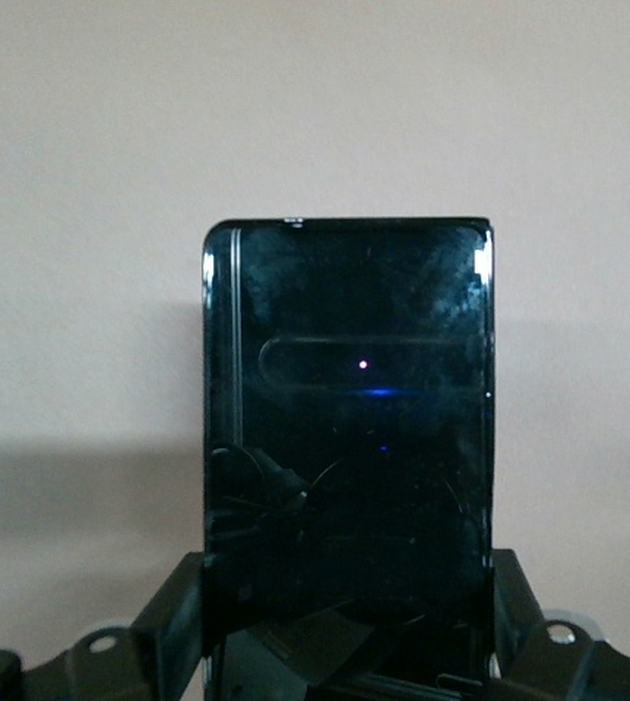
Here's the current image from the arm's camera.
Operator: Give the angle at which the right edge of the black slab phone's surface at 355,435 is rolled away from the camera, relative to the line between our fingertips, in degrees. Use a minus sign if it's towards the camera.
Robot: 0
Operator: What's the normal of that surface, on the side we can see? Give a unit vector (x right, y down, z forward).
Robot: x=-0.14, y=-0.02, z=-0.99
